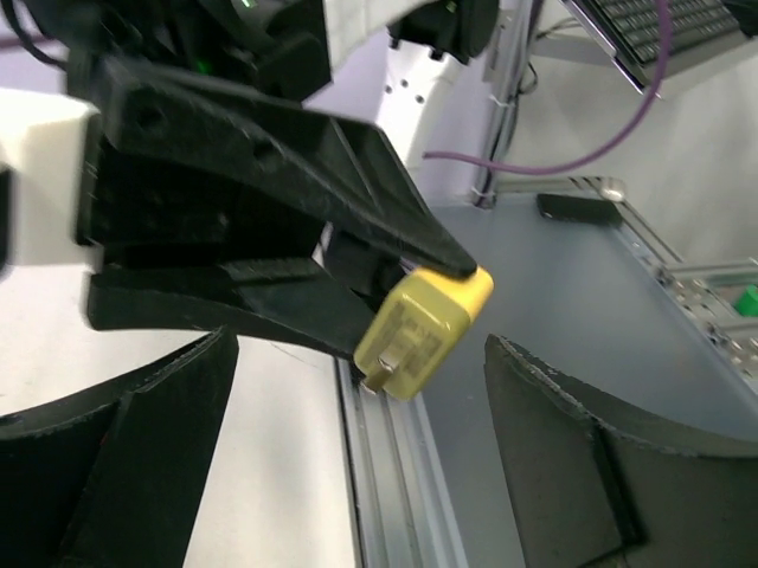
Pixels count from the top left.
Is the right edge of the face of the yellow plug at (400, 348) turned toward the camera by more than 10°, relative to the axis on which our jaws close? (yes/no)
Yes
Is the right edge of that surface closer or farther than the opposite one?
Closer
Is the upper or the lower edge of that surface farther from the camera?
The lower edge
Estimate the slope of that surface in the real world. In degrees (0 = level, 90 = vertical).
75°
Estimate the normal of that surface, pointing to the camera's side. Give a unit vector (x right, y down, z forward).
(-0.47, 0.35, -0.81)
